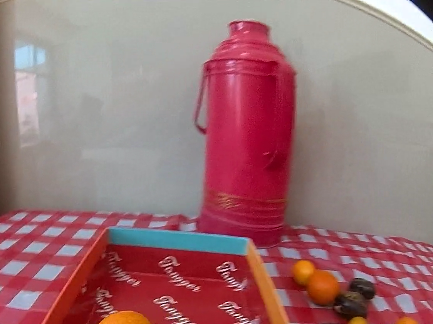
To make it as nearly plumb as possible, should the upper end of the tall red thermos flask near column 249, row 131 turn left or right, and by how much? turn it right by 3 deg
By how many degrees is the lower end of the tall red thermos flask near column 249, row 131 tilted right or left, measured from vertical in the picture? 0 deg
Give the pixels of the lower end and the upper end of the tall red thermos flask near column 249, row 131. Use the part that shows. column 243, row 244 and column 242, row 20
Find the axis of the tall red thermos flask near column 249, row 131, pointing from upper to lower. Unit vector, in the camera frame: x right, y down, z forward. (-0.03, 0.99, 0.13)
